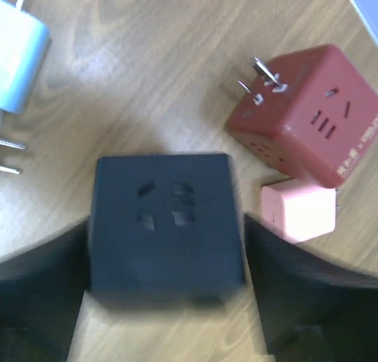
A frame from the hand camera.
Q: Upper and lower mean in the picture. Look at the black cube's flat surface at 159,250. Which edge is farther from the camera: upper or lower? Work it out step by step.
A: Normal (right, down, forward): (0.09, -0.49, -0.87)
Result: The upper edge
